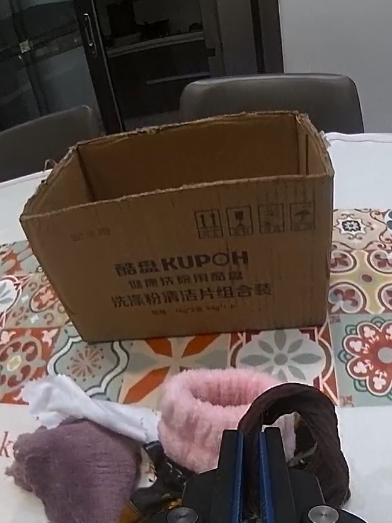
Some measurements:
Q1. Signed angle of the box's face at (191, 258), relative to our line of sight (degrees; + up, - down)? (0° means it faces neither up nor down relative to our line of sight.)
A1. -40

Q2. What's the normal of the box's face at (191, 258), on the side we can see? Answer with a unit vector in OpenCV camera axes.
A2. x=-0.08, y=0.65, z=-0.76

